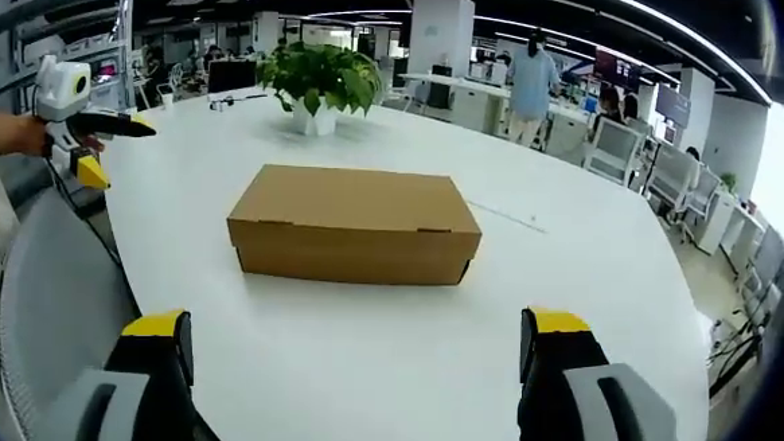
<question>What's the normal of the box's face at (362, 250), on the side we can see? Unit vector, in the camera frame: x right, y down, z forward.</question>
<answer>(0.08, 0.59, -0.80)</answer>
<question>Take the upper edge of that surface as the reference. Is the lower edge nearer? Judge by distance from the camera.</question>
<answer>No</answer>
